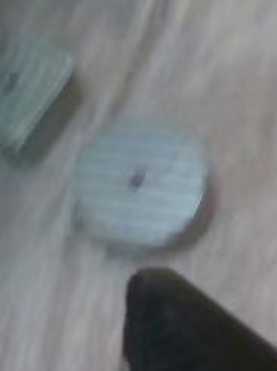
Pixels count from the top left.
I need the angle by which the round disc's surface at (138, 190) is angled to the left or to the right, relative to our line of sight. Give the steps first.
Normal (right, down, forward): [-0.20, -0.23, -0.95]
Result: 12° left

